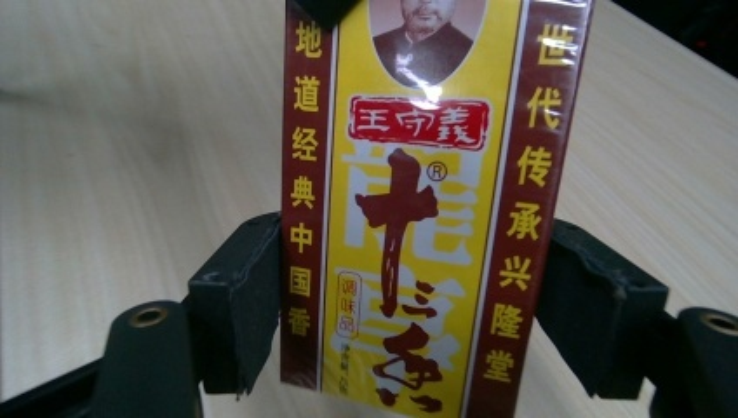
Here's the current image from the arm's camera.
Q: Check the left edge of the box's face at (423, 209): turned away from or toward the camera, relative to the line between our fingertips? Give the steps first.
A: Normal (right, down, forward): x=-0.23, y=0.21, z=-0.95
Line between the fingertips: x=1.00, y=0.01, z=0.01
Result: away from the camera
